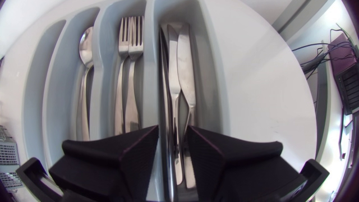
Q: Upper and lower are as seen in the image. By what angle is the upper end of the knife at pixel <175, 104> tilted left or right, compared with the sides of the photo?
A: 2 degrees left
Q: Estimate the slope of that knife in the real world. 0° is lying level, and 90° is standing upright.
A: 1 degree
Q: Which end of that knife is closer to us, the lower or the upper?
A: Lower
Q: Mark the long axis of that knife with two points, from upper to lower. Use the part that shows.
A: <171, 24> and <178, 184>
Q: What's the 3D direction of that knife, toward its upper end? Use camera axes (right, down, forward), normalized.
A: [-0.05, -0.98, 0.19]
